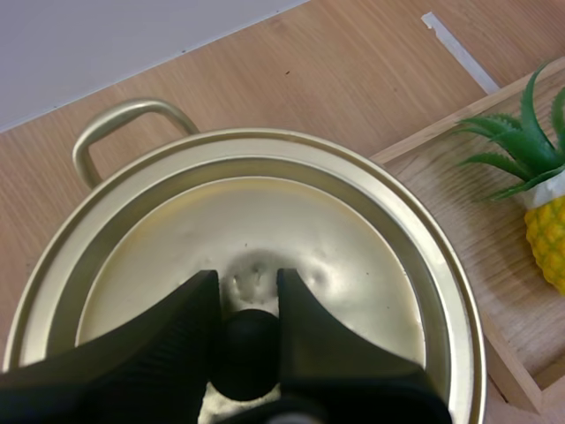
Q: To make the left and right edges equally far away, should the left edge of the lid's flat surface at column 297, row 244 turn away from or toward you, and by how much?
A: Turn it away from me by 2°.
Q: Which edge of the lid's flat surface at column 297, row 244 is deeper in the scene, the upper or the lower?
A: The upper edge.
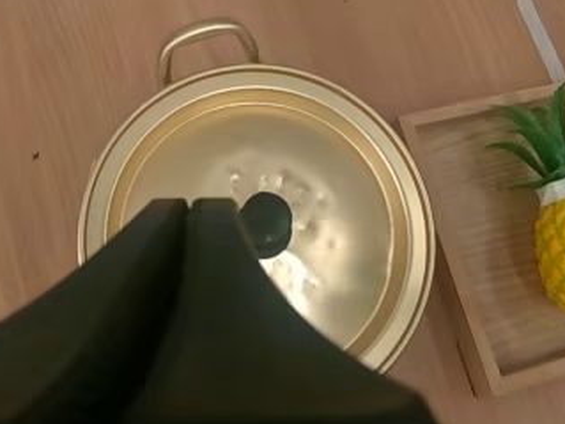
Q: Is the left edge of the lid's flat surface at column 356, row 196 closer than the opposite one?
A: Yep.
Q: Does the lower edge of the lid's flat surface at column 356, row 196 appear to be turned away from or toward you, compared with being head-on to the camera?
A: Toward me.
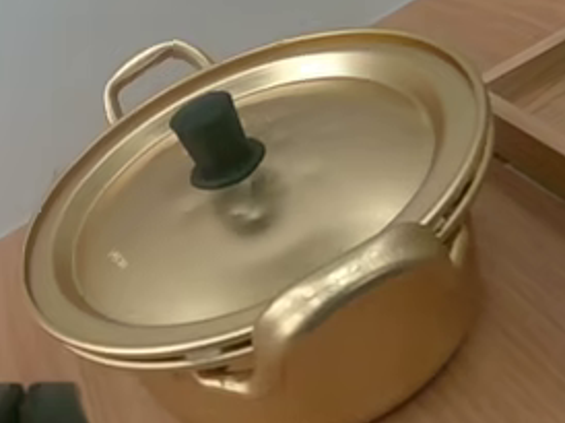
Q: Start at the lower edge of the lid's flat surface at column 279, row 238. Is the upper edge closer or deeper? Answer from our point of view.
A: Deeper.
